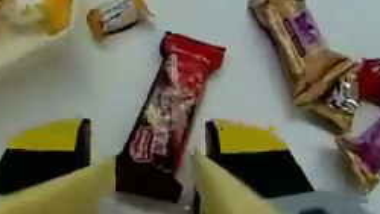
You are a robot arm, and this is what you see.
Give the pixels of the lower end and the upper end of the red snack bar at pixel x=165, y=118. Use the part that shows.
x=132, y=196 and x=196, y=39
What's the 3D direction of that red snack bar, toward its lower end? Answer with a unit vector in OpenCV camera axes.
x=-0.28, y=0.84, z=-0.46
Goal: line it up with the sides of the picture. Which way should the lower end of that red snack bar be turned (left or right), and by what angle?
turn it right by 22°
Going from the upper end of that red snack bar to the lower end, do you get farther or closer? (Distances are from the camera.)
closer
